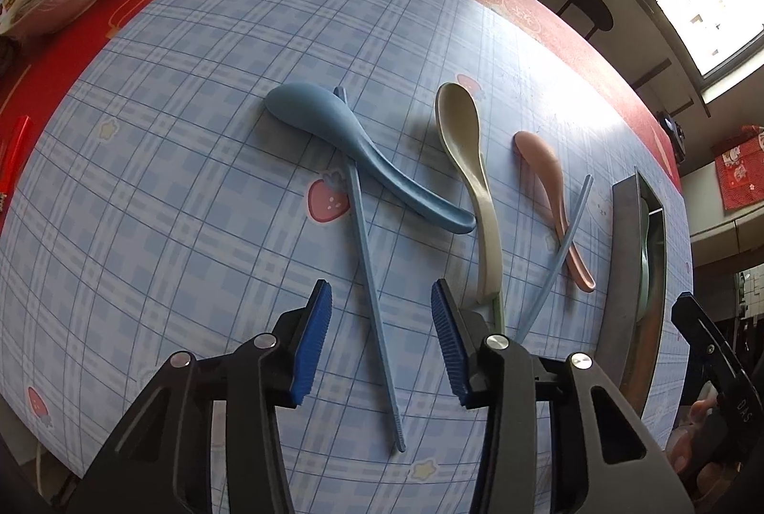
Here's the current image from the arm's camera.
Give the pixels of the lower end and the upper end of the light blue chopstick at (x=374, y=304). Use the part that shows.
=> (x=403, y=452) and (x=348, y=154)
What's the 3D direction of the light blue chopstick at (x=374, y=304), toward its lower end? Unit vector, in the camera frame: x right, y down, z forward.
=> [0.18, 0.98, -0.07]
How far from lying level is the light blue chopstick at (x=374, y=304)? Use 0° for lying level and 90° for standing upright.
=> 1°
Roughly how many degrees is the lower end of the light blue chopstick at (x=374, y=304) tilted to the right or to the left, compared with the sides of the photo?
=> Right by 10°
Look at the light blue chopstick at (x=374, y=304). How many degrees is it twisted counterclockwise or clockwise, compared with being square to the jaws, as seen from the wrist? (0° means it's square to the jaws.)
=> CCW by 12°
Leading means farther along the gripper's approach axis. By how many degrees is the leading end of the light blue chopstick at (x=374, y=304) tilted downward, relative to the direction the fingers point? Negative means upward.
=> -61
